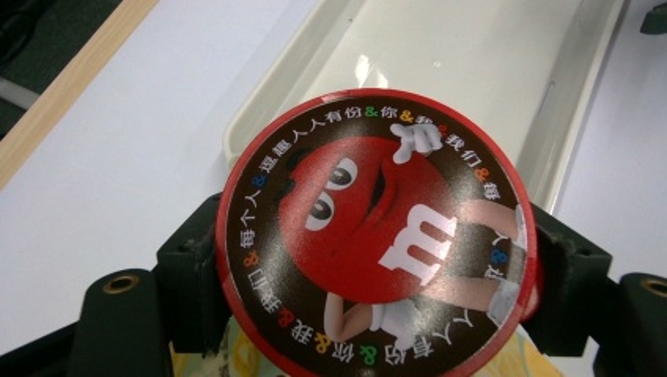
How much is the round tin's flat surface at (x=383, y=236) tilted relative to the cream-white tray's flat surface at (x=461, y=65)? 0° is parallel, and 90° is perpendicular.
6 degrees
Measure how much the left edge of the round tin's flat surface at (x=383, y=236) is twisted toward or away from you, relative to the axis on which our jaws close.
away by 3 degrees
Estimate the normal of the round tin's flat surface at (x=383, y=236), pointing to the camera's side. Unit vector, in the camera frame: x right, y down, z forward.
[-0.05, -0.27, -0.96]
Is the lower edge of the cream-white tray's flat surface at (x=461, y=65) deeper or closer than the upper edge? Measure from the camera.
closer
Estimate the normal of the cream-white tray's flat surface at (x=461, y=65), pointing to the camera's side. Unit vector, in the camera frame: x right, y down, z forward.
[-0.13, -0.34, -0.93]
